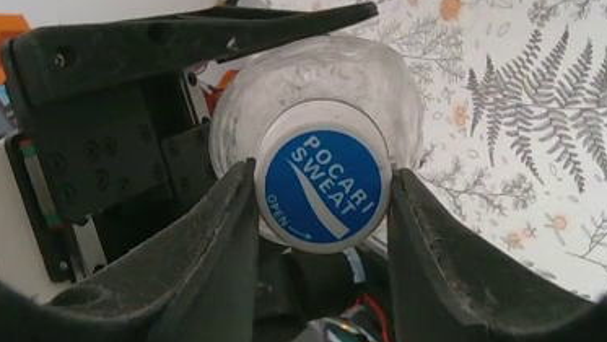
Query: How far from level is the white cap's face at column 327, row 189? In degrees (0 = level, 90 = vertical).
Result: 57°.
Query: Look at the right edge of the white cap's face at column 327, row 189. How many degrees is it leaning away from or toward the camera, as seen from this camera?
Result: 0°.
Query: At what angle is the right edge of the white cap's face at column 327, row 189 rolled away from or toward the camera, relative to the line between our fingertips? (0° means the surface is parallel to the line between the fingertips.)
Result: 0°.
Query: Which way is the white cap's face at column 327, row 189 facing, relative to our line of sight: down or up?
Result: Down.
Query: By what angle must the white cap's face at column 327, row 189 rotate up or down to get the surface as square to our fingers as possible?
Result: Turn it 38° down.
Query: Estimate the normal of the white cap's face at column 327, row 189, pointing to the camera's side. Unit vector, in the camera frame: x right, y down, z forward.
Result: [-0.04, 0.31, -0.95]
